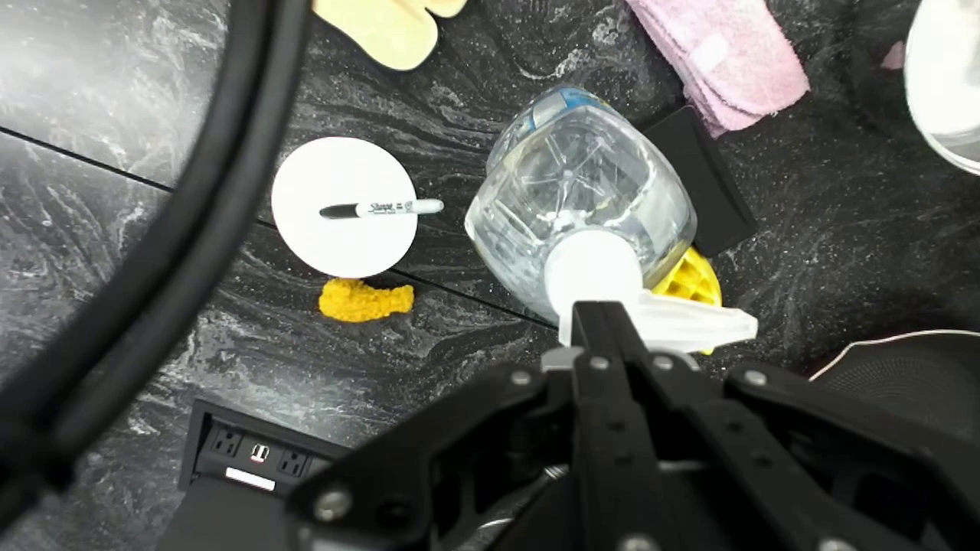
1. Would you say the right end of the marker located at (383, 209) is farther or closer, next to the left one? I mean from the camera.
closer
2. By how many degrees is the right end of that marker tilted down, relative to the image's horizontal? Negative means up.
-4
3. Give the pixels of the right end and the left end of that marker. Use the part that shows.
(443, 205) and (319, 213)
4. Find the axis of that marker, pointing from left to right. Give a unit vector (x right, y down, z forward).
x=0.81, y=0.03, z=-0.59
